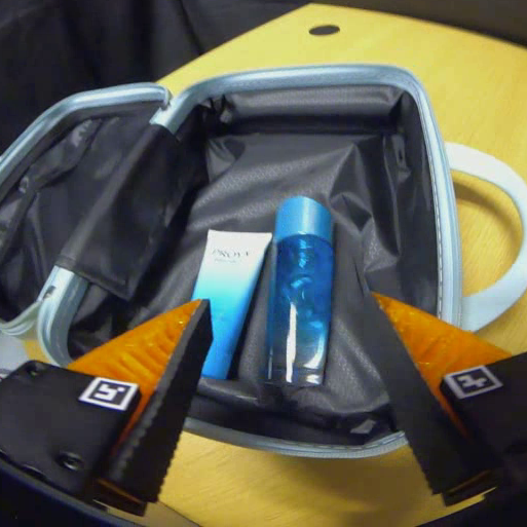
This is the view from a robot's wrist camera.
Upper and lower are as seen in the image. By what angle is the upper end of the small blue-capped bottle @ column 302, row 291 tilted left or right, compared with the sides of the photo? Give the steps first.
Ends: upper column 309, row 196; lower column 293, row 385
Result: Right by 5 degrees
